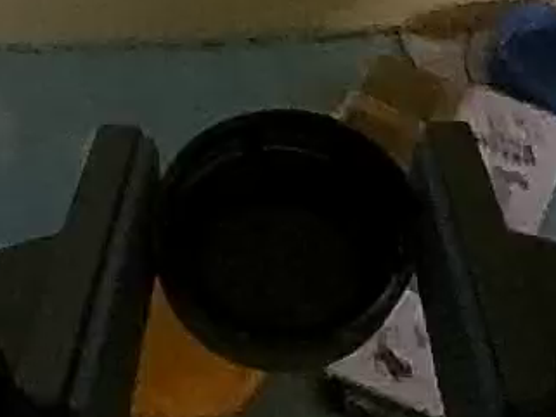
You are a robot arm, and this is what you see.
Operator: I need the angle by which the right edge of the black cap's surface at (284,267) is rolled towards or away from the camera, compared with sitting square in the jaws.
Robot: 3 deg away.
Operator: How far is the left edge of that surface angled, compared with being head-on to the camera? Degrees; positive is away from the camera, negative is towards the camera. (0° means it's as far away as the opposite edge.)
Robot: -4
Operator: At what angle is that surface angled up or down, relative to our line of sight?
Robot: 9 deg up.
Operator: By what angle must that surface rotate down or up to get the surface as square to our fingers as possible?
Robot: Turn it 45 deg down.
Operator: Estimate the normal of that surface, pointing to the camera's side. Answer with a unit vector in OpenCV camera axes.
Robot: [0.06, -0.21, -0.98]
